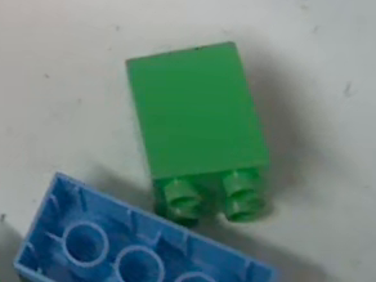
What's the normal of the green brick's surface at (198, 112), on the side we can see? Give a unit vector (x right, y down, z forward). [-0.01, -0.43, -0.90]
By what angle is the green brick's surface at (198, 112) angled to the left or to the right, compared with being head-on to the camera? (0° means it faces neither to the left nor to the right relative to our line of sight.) 0 degrees
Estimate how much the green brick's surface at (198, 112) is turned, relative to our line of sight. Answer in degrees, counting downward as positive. -27
